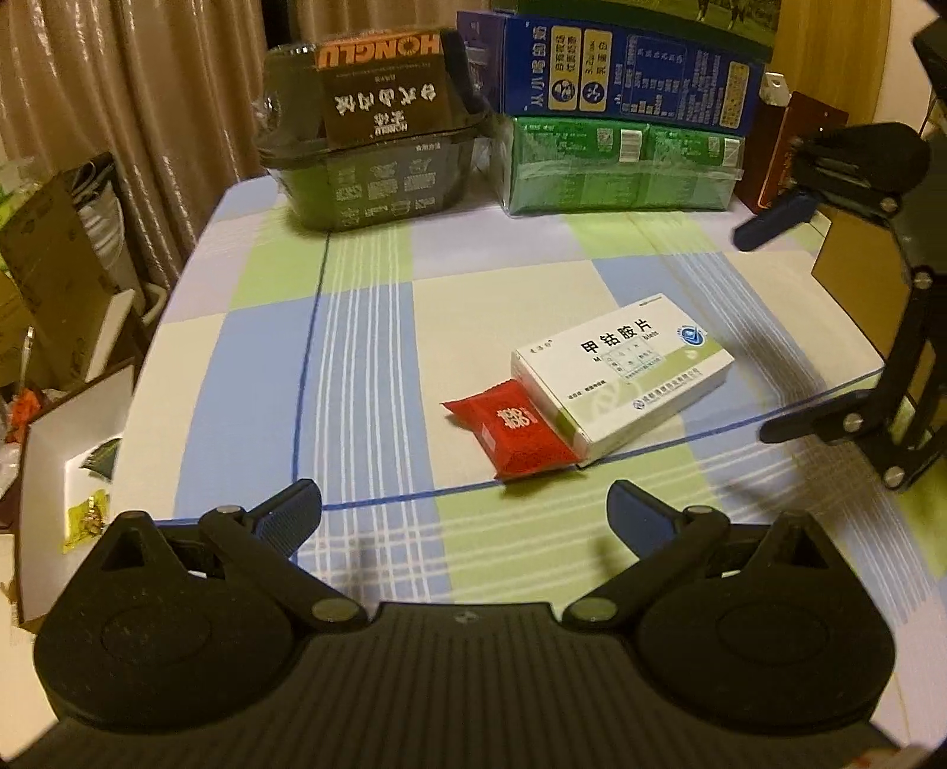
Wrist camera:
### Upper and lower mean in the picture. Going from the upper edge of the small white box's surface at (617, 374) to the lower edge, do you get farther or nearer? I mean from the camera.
Nearer

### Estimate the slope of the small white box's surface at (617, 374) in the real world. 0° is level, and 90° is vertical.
0°

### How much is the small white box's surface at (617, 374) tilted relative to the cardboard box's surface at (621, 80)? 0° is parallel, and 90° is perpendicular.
89°

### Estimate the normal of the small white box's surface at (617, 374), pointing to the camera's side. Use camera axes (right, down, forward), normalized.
(0.00, -0.63, -0.78)

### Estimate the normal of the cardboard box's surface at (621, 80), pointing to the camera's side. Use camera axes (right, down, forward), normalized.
(0.19, 0.75, -0.63)

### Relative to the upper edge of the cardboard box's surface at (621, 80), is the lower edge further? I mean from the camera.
Yes

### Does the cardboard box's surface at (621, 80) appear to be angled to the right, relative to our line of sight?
Yes

